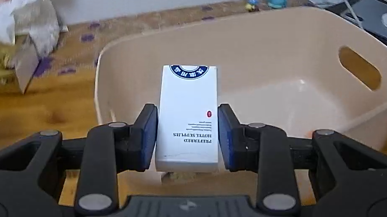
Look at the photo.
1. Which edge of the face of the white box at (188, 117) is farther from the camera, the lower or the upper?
Upper
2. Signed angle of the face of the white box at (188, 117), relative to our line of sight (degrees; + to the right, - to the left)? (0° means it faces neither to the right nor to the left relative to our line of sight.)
1
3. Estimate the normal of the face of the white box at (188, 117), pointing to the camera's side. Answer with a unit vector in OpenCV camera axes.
[0.03, -0.45, -0.89]
